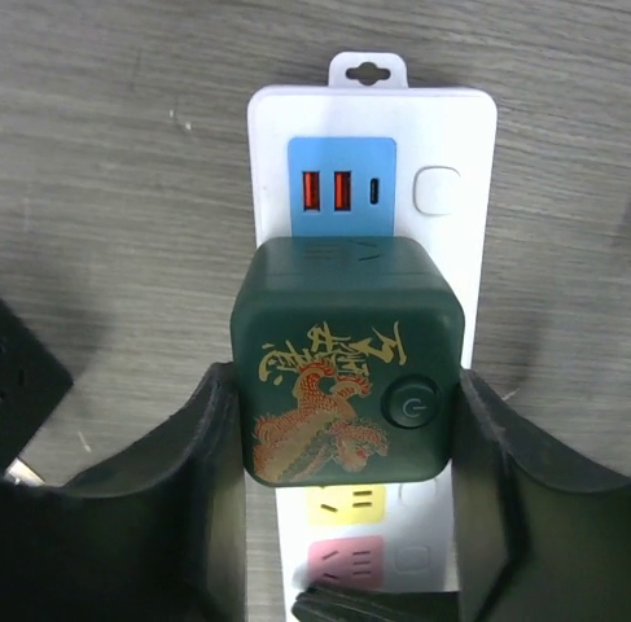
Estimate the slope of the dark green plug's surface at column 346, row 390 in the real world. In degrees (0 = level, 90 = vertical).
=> 3°
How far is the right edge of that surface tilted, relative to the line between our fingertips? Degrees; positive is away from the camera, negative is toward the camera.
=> 4
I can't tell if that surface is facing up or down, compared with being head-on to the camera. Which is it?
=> down
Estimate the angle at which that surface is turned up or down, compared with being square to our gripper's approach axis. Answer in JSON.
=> {"direction": "up", "degrees": 28}
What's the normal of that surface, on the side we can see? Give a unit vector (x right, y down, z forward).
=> x=-0.02, y=0.37, z=-0.93
